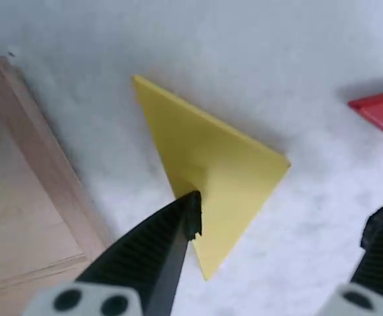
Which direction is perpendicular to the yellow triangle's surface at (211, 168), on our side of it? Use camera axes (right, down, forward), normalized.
x=-0.06, y=0.41, z=-0.91

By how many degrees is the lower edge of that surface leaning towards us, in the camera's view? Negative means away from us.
-26

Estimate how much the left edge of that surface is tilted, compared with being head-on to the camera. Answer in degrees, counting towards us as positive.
0

